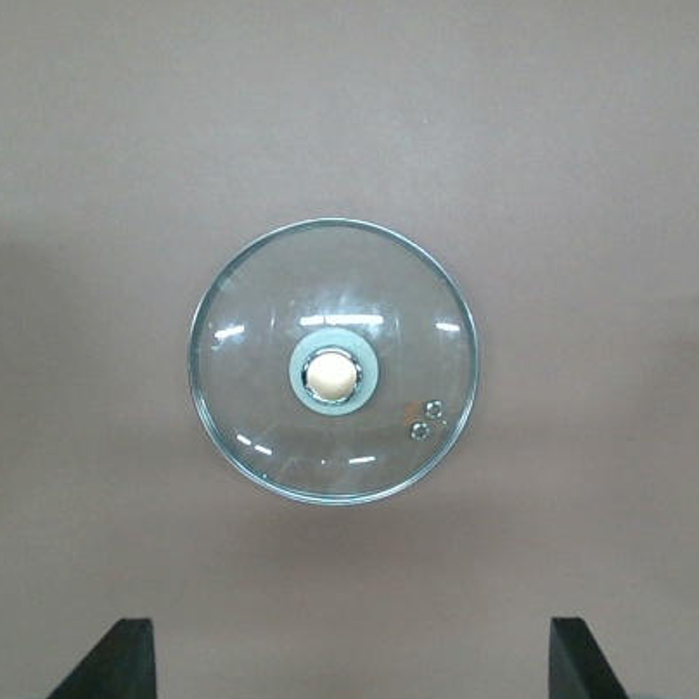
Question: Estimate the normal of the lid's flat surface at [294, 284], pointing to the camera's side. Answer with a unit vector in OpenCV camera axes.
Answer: [-0.05, 0.10, -0.99]

